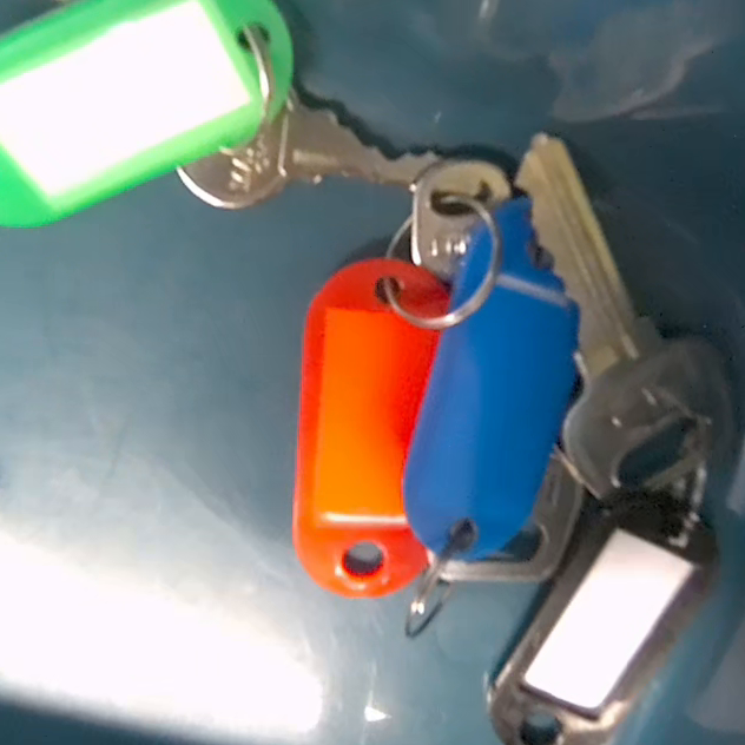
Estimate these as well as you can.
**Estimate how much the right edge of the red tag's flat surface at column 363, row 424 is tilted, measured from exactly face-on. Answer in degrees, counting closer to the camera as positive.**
-5

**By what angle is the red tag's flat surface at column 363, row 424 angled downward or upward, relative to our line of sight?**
Down by 14 degrees

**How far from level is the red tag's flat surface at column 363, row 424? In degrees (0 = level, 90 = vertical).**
2 degrees

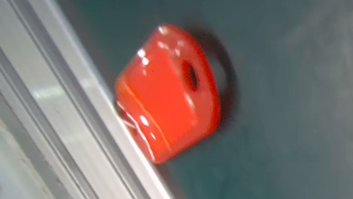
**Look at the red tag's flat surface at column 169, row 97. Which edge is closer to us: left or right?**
Right

